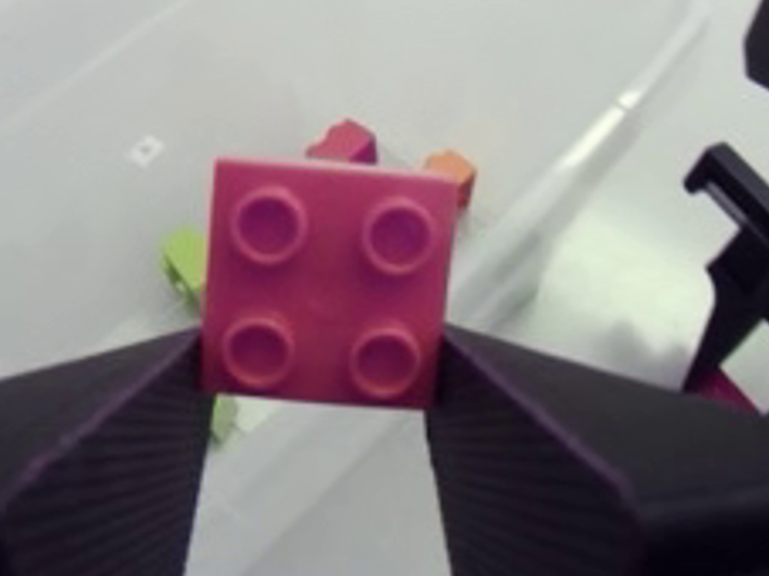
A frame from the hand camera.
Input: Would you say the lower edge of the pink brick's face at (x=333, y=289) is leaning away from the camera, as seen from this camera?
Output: Yes
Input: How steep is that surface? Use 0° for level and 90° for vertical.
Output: 37°
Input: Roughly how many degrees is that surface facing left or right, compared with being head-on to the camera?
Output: Right by 1°
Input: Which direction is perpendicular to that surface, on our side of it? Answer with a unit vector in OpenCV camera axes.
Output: [0.08, 0.16, -0.98]
